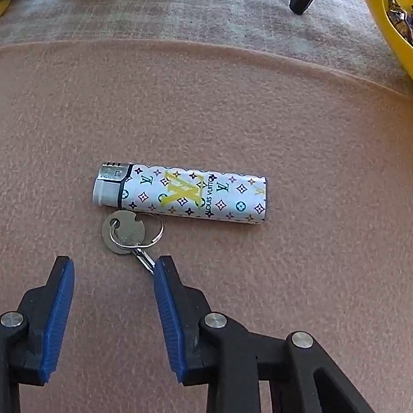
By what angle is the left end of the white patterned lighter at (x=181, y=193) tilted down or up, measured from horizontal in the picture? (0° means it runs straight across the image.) 8° up
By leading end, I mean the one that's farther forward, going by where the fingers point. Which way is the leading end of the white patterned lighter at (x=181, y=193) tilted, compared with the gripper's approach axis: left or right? Left
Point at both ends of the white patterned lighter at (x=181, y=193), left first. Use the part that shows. (x=94, y=182) and (x=267, y=205)
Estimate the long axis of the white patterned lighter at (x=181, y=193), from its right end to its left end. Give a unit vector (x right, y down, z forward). (-0.99, -0.14, 0.00)
